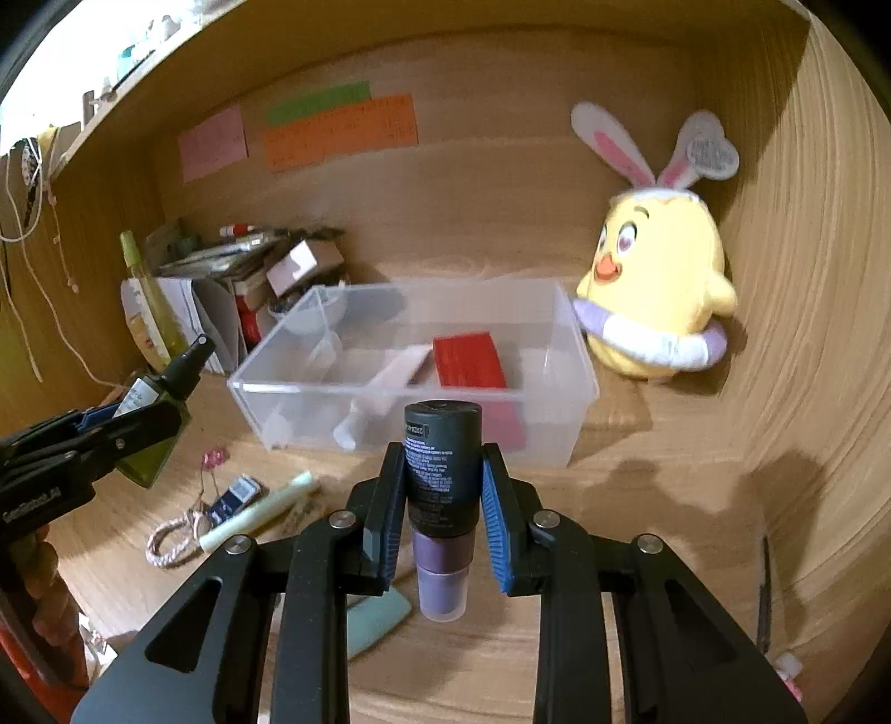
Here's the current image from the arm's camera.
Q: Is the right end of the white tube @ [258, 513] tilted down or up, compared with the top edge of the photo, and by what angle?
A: Up by 31°
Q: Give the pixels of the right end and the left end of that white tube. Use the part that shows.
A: [315, 478] and [200, 547]
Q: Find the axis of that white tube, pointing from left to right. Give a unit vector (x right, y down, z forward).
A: [0.74, -0.43, 0.52]
